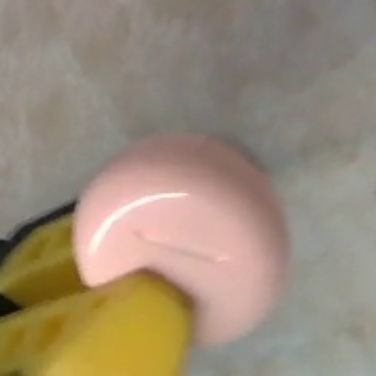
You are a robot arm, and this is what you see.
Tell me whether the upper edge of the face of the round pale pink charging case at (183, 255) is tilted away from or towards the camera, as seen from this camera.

towards

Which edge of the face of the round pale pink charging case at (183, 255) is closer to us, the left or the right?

right

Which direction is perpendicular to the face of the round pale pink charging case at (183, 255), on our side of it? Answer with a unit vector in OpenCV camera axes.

(-0.13, 0.48, -0.87)

